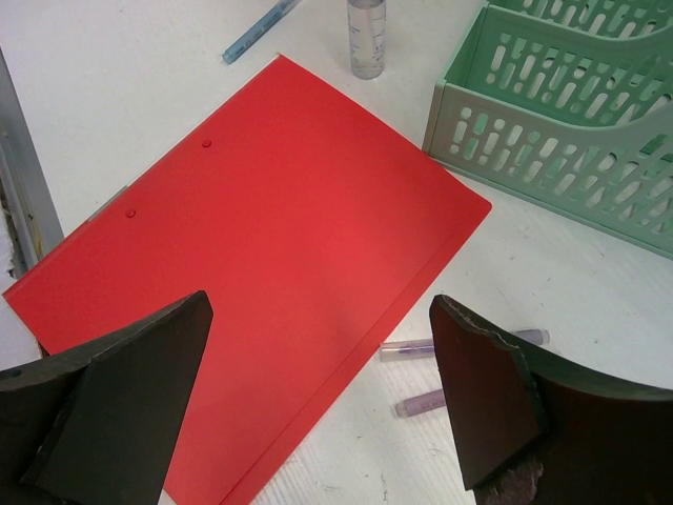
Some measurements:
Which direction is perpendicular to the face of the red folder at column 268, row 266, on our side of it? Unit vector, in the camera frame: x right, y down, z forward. x=-0.03, y=-0.33, z=-0.94
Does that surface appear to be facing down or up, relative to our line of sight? up
